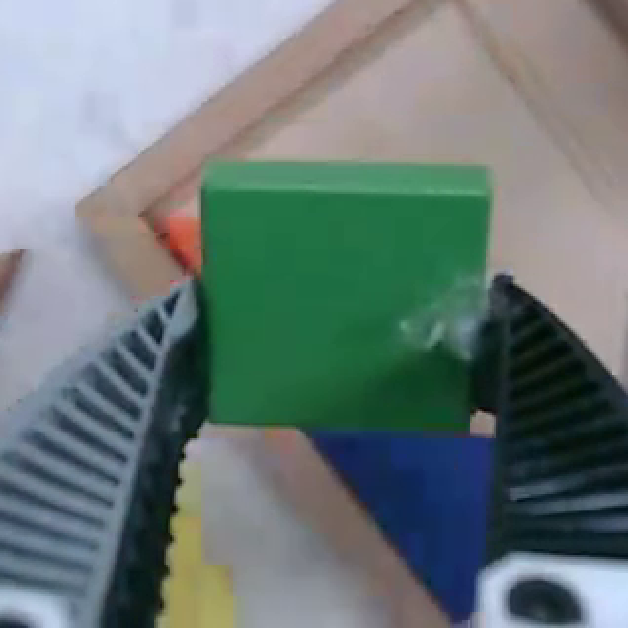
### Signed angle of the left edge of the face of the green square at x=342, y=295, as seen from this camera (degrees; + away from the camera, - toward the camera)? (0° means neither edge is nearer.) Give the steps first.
Normal (right, down, forward): [-0.03, 0.40, -0.92]
Result: 0

